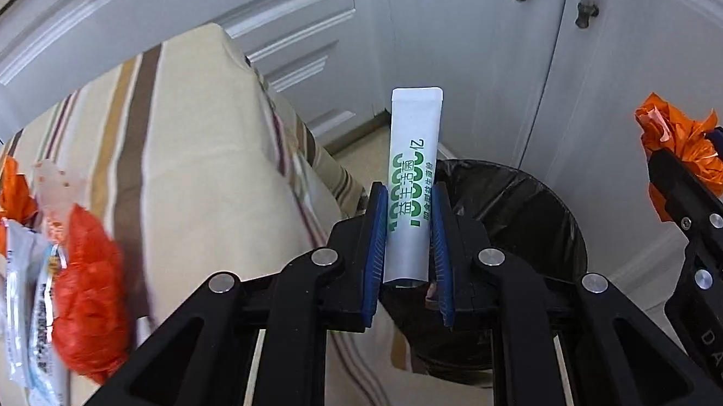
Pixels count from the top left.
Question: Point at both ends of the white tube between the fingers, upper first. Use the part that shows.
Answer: (420, 86) and (403, 286)

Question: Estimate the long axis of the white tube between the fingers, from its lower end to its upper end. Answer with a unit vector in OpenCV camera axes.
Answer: [0.14, -0.95, 0.29]

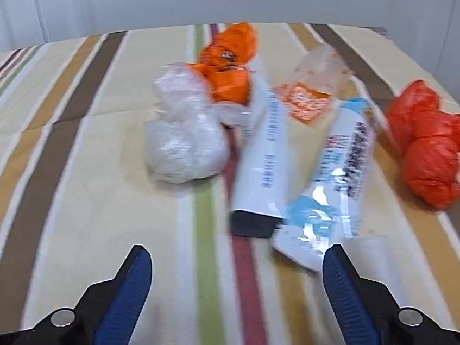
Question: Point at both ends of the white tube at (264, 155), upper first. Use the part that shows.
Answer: (269, 73) and (259, 237)

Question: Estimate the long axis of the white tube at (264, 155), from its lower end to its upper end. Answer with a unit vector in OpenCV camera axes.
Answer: [0.11, -0.77, 0.63]

